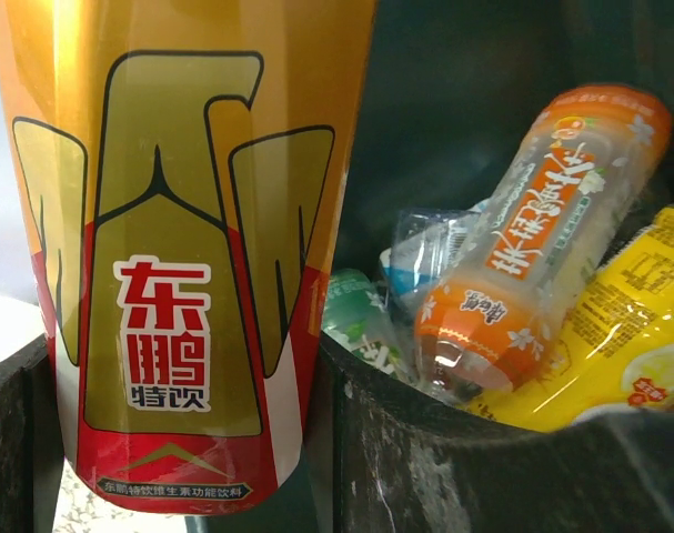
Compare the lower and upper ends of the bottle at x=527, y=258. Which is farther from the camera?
Upper

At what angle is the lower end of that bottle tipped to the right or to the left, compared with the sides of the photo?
29° left

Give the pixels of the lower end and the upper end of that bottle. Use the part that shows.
x=447, y=403 and x=623, y=86

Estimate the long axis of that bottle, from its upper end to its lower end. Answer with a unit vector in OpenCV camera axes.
[-0.50, 0.80, -0.33]

